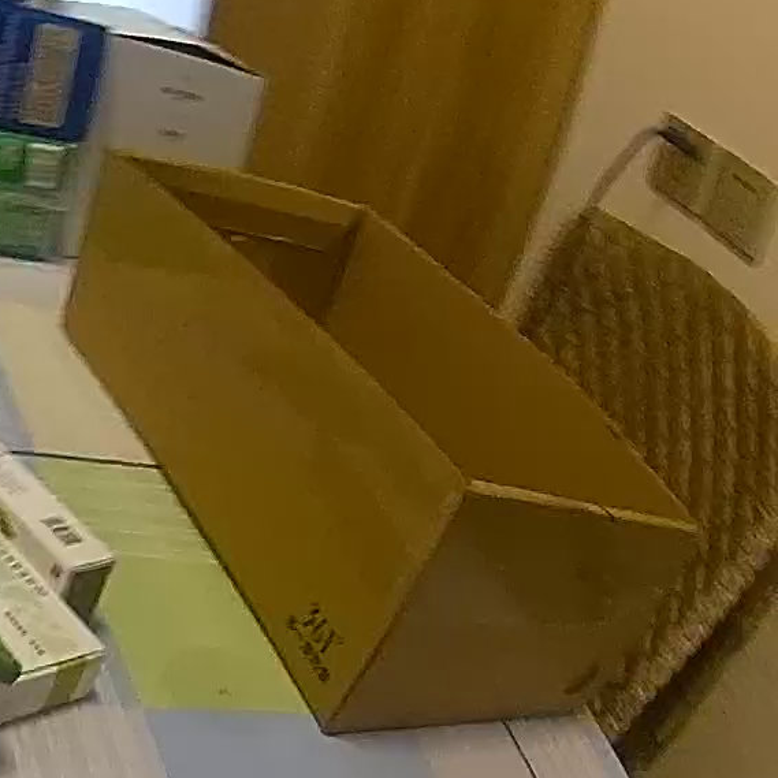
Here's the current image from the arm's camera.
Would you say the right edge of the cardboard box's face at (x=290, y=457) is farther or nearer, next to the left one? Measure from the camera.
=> Nearer
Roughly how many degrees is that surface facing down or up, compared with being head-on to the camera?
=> 3 degrees up
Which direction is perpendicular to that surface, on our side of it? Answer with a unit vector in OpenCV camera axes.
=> [-0.71, -0.07, -0.70]
